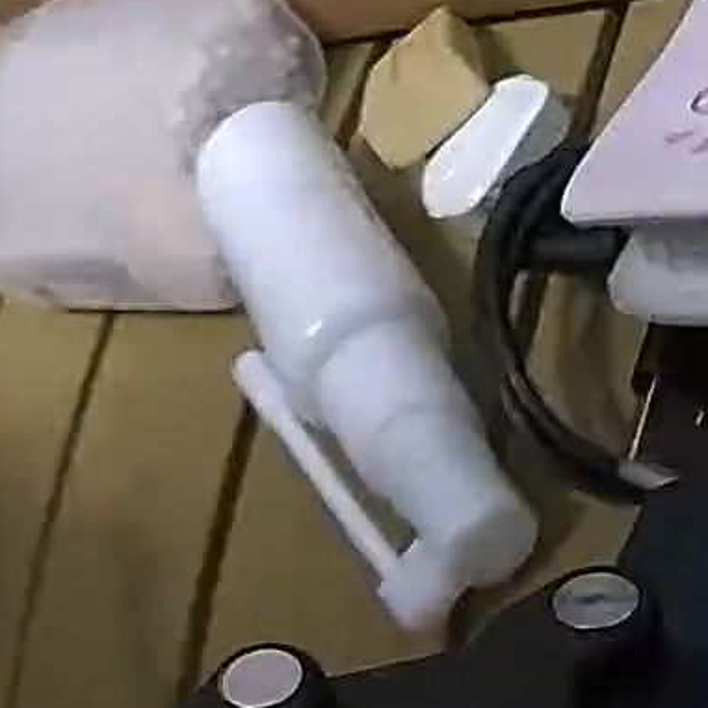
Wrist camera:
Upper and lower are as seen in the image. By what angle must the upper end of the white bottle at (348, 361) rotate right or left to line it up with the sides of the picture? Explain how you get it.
Ends: upper (240, 109); lower (480, 601)
Result: turn it right by 26 deg
